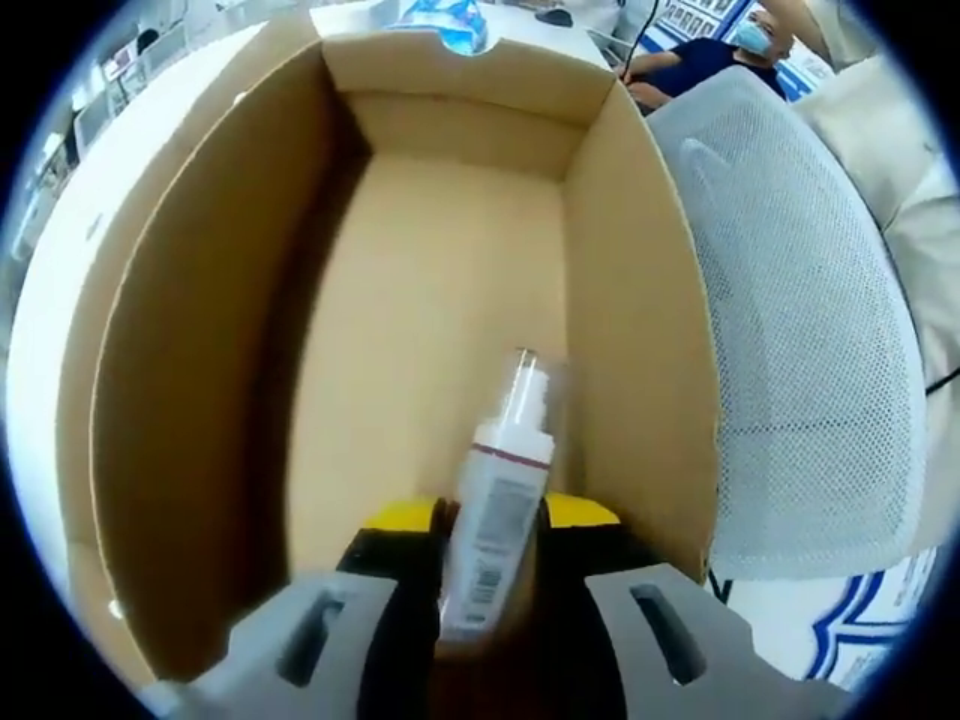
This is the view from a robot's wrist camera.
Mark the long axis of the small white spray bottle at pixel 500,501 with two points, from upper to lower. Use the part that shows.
535,351 and 459,645
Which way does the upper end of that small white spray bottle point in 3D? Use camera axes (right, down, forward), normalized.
(0.26, -0.87, 0.42)
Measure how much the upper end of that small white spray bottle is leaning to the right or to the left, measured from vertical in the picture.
15° right
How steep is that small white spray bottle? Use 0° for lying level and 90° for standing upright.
8°
